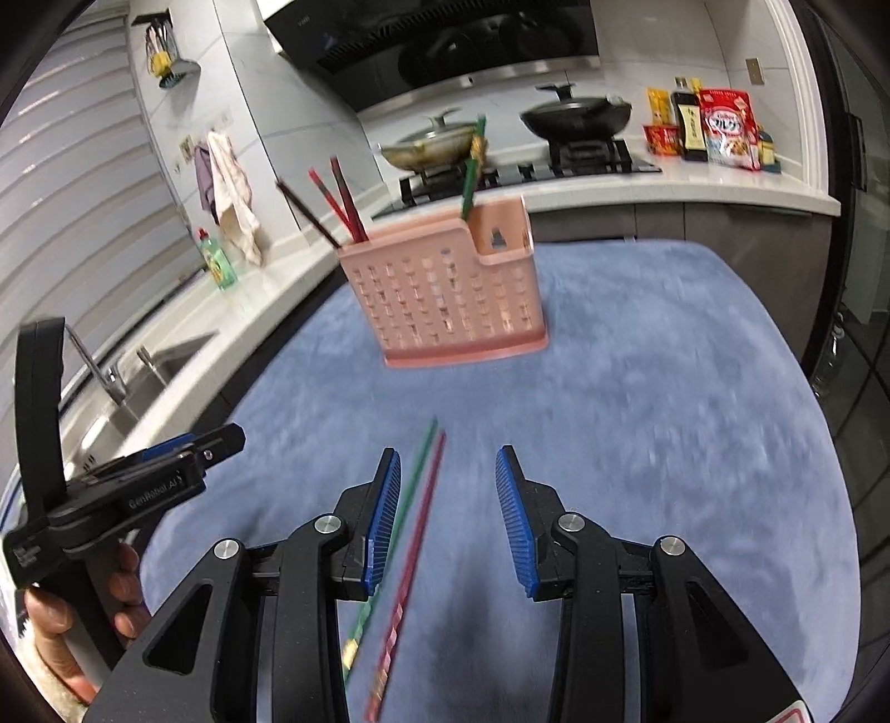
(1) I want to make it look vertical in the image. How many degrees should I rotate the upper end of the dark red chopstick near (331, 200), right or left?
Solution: Turn it 35 deg right
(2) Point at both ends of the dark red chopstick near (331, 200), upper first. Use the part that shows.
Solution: (309, 169) and (353, 232)
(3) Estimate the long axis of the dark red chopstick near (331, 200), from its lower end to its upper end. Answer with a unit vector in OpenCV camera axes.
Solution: (-0.54, -0.78, -0.32)
